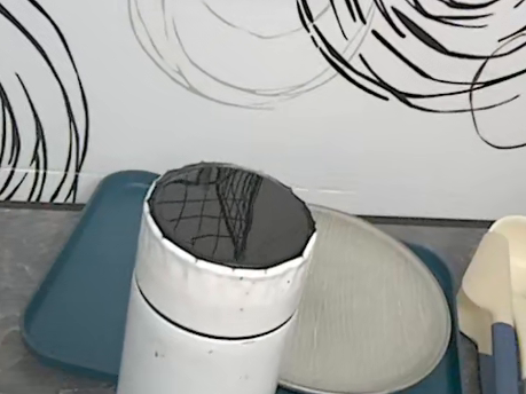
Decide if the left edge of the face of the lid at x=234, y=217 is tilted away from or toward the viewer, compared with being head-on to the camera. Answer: Toward
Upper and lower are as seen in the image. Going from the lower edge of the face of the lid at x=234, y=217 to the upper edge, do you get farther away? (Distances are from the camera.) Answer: Yes
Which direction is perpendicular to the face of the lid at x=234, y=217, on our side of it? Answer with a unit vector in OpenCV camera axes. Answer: (0.20, -0.80, -0.56)
